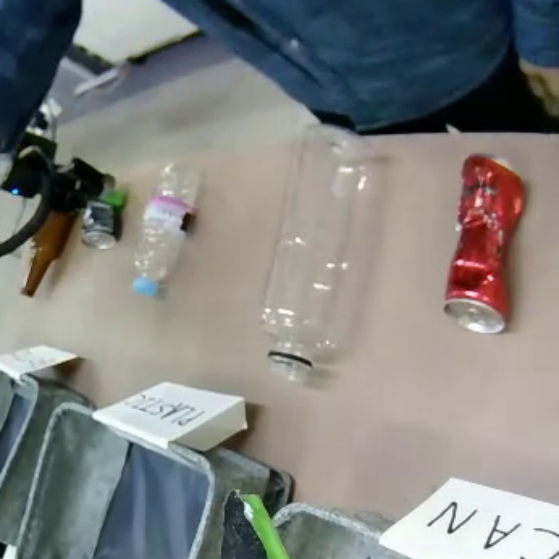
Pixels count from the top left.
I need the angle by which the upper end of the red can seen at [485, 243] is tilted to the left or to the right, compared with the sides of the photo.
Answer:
Right by 8°
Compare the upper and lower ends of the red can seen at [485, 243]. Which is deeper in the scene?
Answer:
Upper
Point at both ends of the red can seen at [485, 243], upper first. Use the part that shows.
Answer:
[493, 156] and [470, 330]
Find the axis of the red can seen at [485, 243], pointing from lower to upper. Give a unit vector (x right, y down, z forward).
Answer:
x=0.28, y=-0.91, z=0.31
